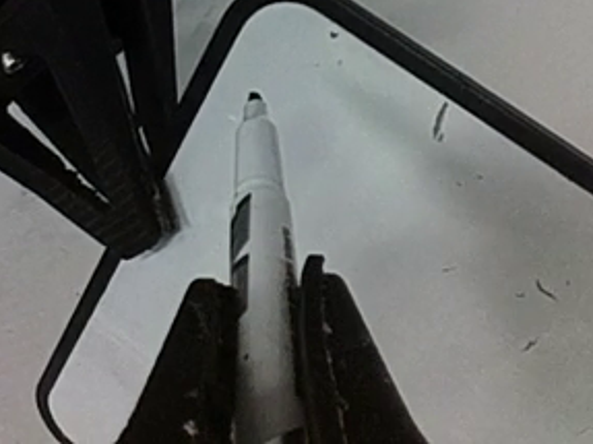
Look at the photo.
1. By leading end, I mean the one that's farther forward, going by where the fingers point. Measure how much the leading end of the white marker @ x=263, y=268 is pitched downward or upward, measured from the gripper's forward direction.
7° downward
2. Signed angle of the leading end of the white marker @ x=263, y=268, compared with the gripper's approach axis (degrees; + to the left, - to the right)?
1
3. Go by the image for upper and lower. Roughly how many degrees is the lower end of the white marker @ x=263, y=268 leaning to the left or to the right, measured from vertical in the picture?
2° to the right
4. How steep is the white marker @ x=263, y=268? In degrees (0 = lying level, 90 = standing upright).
28°
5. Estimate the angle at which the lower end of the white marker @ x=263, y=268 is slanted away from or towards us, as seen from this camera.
48° towards us
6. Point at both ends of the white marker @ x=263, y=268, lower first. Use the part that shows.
x=268, y=443 and x=258, y=93
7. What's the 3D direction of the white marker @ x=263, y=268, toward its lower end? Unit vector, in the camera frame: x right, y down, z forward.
[0.06, 0.66, -0.75]
